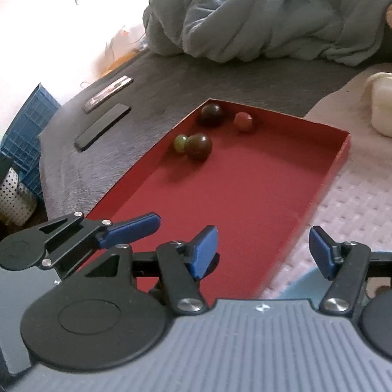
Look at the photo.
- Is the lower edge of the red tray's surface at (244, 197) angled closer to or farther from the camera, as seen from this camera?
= Closer to the camera
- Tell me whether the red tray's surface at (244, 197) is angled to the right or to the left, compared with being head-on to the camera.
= To the left
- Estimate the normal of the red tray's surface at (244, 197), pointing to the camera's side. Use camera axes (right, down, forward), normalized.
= x=-0.38, y=-0.56, z=-0.73
